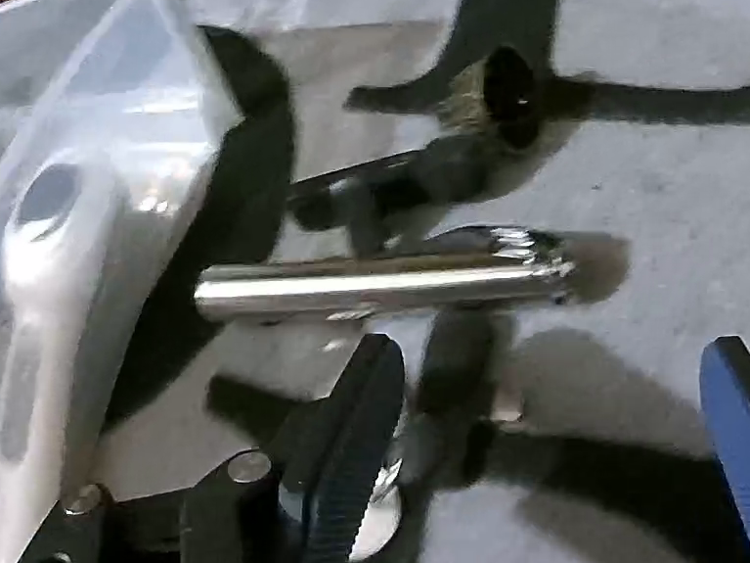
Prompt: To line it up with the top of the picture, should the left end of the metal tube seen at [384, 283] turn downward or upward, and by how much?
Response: turn it 6 degrees up

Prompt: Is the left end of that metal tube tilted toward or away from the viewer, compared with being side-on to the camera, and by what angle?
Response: 20 degrees away

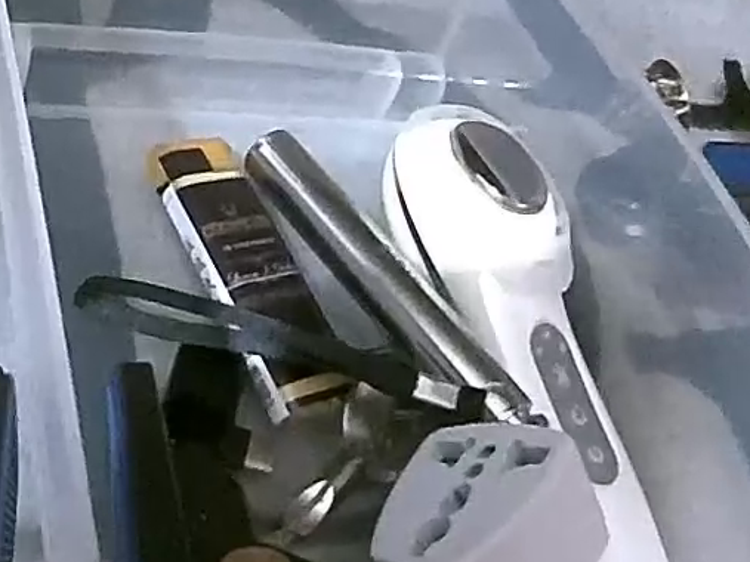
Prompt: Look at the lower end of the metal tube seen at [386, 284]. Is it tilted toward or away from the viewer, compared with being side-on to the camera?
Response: toward

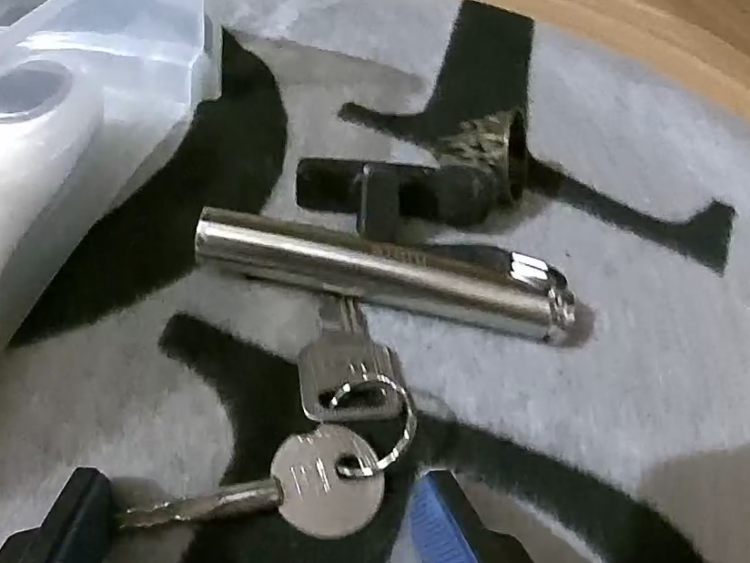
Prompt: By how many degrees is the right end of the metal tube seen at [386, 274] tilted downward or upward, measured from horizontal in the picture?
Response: 12 degrees down

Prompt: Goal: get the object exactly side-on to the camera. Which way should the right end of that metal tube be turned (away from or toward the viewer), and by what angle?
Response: turn it 6 degrees toward the viewer

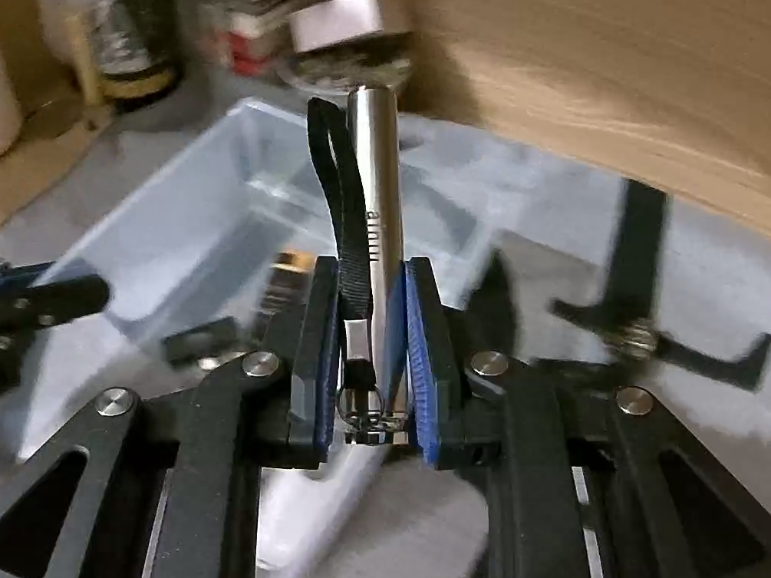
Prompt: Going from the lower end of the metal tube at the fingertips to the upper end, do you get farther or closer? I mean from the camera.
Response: farther

